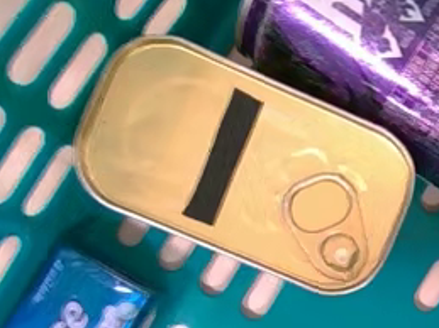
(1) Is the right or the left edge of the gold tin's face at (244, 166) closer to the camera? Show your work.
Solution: Normal (right, down, forward): (-0.18, -0.15, -0.97)
Result: The right edge
